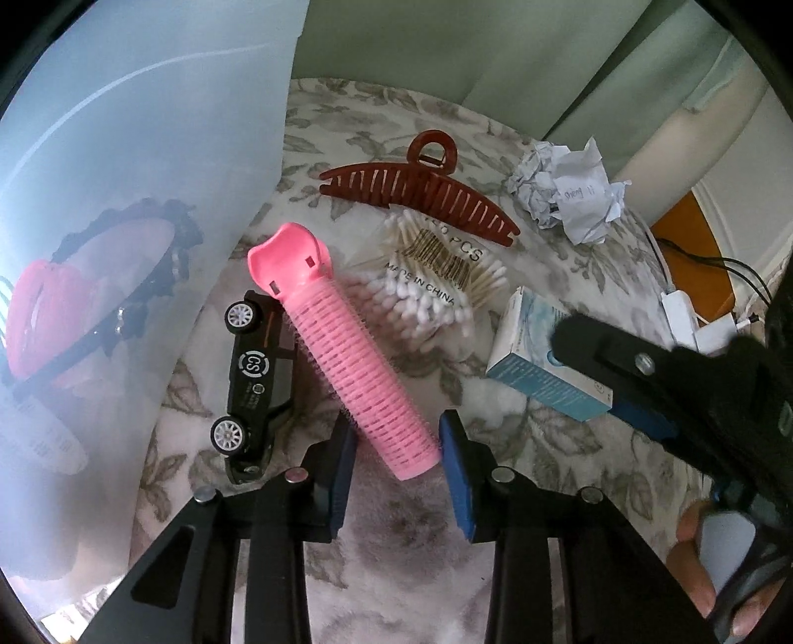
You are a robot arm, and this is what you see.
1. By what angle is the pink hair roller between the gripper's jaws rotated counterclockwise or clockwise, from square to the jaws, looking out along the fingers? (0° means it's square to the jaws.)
32 degrees counterclockwise
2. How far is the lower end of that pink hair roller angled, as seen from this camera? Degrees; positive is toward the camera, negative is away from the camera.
0
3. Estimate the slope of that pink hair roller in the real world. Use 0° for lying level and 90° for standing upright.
16 degrees
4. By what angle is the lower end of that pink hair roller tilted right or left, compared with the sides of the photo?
31 degrees right
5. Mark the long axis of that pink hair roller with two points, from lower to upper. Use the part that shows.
x=423, y=472 and x=276, y=229
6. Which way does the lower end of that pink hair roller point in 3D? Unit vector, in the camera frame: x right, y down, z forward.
(0.51, 0.86, 0.00)
